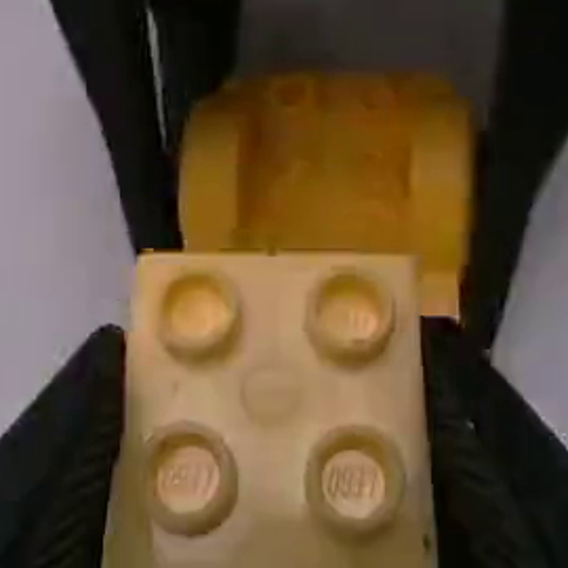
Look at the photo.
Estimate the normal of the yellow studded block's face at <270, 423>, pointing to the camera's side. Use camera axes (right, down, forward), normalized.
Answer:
x=-0.01, y=-0.25, z=-0.97
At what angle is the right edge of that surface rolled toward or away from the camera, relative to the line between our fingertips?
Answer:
1° toward the camera.
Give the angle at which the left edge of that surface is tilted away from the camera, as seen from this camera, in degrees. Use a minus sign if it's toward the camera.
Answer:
2
